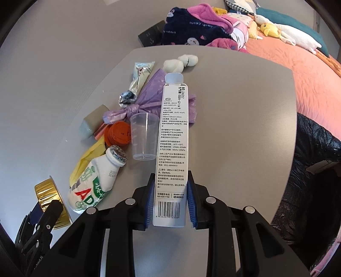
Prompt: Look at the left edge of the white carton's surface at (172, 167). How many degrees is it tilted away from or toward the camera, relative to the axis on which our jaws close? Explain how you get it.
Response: Normal (right, down, forward): x=-0.04, y=-0.34, z=-0.94
Line between the fingertips: x=1.00, y=0.00, z=0.00
Result: Away by 2 degrees.

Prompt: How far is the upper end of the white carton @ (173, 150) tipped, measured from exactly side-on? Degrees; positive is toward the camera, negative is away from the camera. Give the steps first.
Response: Ends: upper (176, 73); lower (169, 226)
Axis, lower to upper (right, down, forward): x=0.05, y=-0.94, z=0.34
Result: -22

